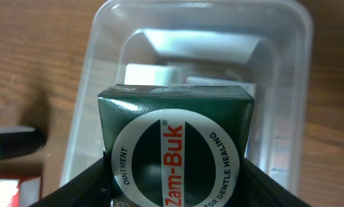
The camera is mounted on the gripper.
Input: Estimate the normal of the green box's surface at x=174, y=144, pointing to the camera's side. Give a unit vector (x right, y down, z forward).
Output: (-0.09, 0.23, -0.97)
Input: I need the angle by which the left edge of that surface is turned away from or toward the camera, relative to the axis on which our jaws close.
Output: 4 degrees away from the camera
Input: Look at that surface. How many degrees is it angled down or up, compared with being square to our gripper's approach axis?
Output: 11 degrees up
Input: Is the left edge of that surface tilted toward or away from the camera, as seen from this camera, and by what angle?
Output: 5 degrees away from the camera
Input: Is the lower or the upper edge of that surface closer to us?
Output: the upper edge
